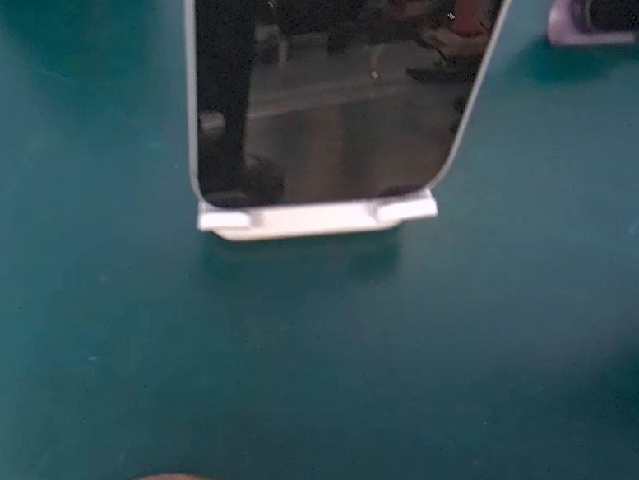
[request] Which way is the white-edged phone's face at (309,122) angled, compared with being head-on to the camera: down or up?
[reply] down
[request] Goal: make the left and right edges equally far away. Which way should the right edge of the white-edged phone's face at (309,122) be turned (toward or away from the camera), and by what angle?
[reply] turn it toward the camera by 11 degrees
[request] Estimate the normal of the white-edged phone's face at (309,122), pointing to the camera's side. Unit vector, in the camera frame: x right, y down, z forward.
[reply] x=0.18, y=0.62, z=-0.76
